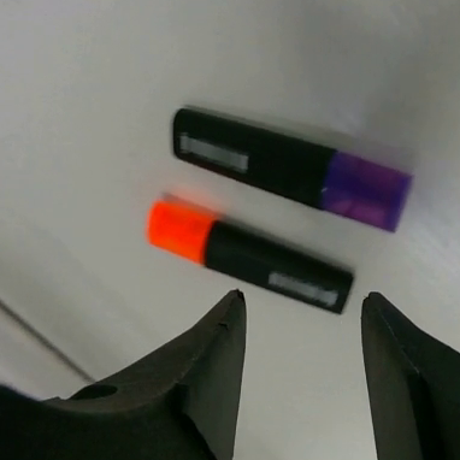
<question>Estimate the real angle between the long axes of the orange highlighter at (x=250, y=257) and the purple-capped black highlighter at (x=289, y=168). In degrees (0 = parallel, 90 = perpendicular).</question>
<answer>6 degrees</answer>
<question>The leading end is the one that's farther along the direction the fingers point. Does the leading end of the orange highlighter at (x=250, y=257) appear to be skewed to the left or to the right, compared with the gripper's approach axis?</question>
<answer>Left</answer>
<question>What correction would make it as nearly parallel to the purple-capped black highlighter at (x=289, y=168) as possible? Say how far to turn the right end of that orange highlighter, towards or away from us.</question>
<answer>Turn it towards us by 6 degrees</answer>
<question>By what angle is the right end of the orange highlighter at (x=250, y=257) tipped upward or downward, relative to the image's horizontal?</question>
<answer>Down by 22 degrees</answer>
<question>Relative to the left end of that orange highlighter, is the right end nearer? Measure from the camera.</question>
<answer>Yes</answer>
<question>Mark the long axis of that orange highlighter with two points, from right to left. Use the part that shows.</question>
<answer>(x=348, y=297) and (x=148, y=215)</answer>
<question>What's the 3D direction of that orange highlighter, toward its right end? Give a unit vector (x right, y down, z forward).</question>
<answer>[0.89, 0.36, -0.30]</answer>
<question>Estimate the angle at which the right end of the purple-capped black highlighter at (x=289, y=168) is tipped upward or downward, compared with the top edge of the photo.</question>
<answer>Down by 18 degrees</answer>
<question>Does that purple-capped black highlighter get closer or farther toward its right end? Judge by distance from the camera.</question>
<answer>Closer</answer>
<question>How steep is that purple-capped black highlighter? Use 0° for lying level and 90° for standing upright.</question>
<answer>3 degrees</answer>
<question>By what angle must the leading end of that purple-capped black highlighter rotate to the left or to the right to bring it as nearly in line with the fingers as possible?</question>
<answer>Turn it right by 66 degrees</answer>
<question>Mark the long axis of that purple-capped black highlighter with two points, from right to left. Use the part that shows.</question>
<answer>(x=403, y=205) and (x=170, y=130)</answer>
